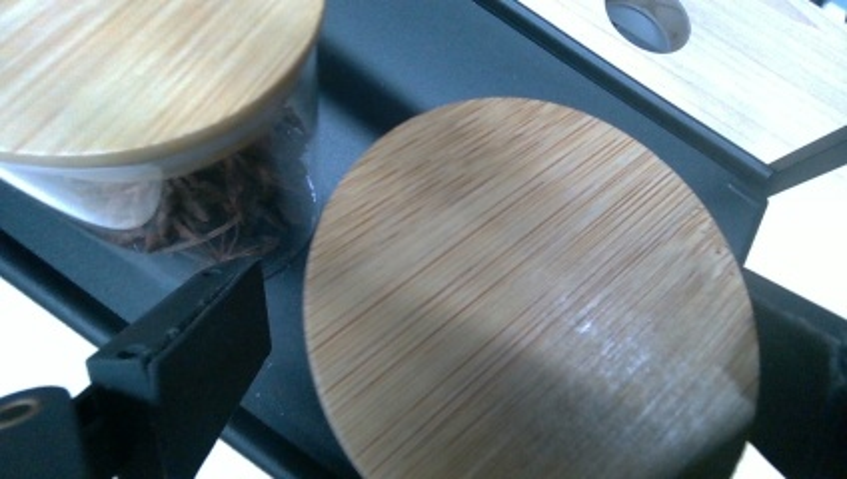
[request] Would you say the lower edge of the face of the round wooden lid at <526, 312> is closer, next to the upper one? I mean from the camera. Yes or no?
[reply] Yes.
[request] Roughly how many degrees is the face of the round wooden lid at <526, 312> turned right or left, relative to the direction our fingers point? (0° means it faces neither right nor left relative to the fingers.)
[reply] Right by 12 degrees.
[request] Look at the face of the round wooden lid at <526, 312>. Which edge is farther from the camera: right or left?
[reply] Right.
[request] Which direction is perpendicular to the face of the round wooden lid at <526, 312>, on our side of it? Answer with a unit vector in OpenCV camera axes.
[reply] (0.18, -0.33, -0.93)
